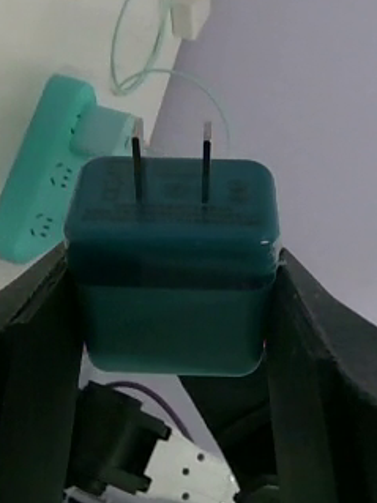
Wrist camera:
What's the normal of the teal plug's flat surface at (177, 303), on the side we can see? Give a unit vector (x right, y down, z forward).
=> x=-0.05, y=0.70, z=-0.71
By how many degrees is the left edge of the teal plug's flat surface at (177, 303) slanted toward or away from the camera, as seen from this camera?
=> away by 5 degrees
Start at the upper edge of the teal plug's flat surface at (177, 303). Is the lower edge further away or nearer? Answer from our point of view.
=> further away
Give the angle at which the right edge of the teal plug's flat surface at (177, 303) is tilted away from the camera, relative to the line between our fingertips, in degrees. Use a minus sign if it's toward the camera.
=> -1
